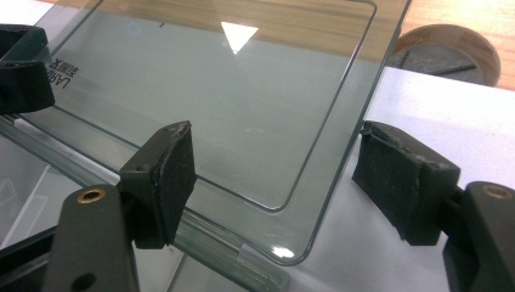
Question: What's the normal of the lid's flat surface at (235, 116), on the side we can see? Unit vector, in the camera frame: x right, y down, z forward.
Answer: [-0.27, -0.29, -0.92]

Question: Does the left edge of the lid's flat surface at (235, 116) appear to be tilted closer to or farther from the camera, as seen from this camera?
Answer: Farther.

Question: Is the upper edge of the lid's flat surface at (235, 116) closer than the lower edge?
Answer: No.

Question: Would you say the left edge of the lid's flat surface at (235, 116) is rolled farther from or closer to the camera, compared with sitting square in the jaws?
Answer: Farther.

